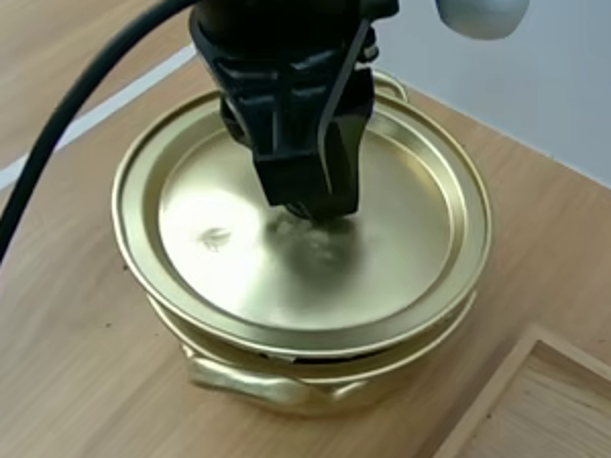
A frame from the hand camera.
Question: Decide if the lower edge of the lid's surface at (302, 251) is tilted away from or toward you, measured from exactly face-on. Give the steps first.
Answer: Normal (right, down, forward): (0.11, -0.64, -0.76)
Result: toward

